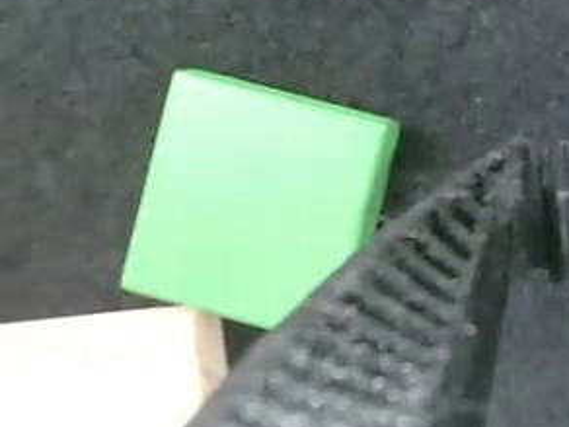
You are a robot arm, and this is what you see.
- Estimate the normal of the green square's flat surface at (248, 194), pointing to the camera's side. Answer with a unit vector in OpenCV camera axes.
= x=-0.42, y=0.17, z=-0.89
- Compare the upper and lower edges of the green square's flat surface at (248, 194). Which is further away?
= lower
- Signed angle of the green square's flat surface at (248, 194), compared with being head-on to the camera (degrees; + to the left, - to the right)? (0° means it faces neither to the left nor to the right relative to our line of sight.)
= 27
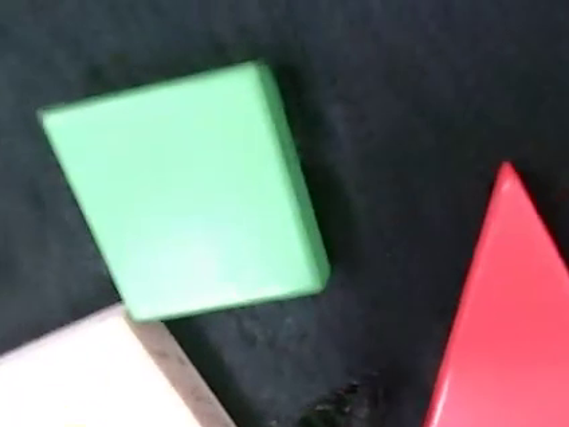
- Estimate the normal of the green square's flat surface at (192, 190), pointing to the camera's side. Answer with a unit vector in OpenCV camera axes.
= x=-0.25, y=0.31, z=-0.92
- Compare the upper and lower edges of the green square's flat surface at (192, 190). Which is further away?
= lower
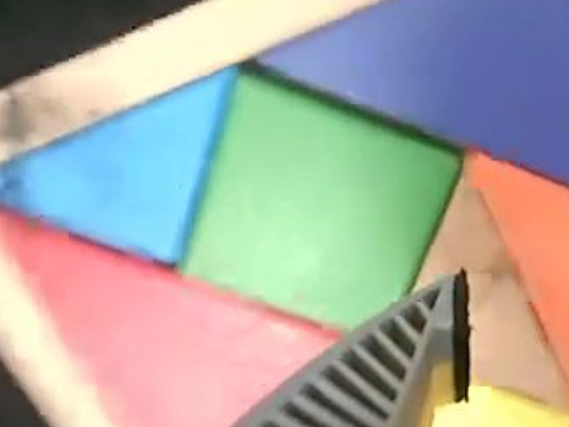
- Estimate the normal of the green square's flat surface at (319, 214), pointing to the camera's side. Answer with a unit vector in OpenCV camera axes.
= x=-0.25, y=0.38, z=-0.89
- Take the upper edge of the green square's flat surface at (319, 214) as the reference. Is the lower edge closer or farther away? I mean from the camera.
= farther away
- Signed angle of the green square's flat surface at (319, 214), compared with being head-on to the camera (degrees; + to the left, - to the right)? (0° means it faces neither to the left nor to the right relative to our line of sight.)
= 13
